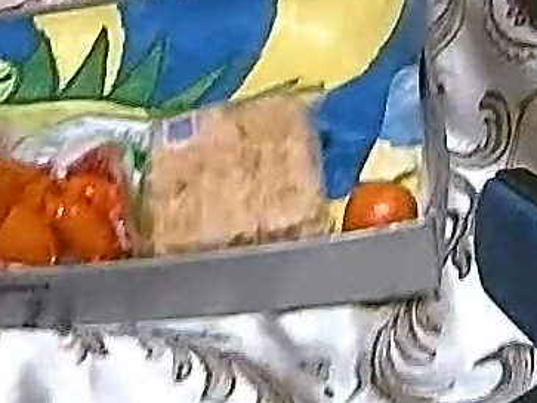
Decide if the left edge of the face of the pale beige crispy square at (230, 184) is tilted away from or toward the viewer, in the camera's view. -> away from the viewer
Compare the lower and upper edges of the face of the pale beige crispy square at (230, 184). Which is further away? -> the upper edge
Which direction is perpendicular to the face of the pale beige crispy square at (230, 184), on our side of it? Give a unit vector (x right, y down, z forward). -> x=-0.23, y=-0.73, z=-0.64
